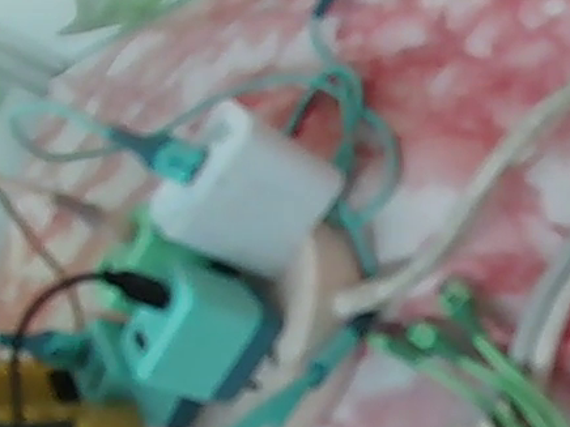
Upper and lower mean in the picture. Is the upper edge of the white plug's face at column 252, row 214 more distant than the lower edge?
No.
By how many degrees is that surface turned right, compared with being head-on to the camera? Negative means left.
22
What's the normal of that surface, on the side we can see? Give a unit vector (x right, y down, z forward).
[0.35, 0.50, -0.79]
